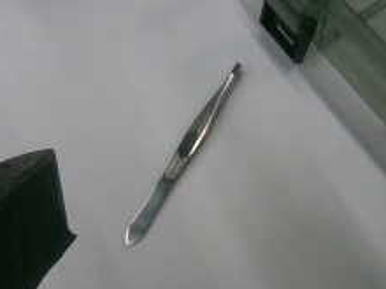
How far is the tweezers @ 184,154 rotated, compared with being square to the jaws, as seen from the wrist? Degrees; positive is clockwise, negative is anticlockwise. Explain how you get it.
Ends: upper 239,64; lower 127,245
Axis, lower to upper (right, down, forward): (0.52, -0.84, 0.14)
Fingers: (0.08, -0.25, 0.97)
Result: 33
